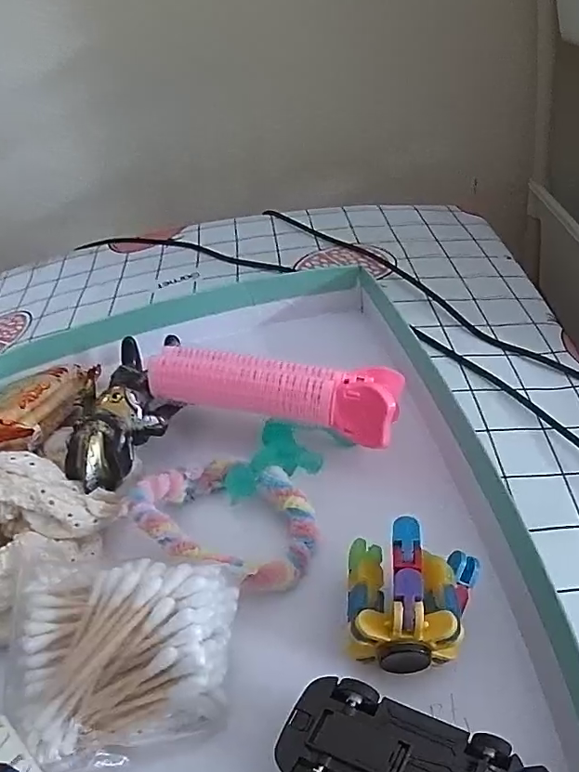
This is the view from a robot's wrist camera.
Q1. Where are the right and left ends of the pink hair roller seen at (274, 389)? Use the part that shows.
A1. (399, 413) and (148, 372)

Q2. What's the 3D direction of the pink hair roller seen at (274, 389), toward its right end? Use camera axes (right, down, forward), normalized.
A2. (0.95, 0.16, -0.26)

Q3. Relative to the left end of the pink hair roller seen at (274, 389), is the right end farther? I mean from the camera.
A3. no

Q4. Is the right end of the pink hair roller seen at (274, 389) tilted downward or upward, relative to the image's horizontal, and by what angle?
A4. downward by 9°

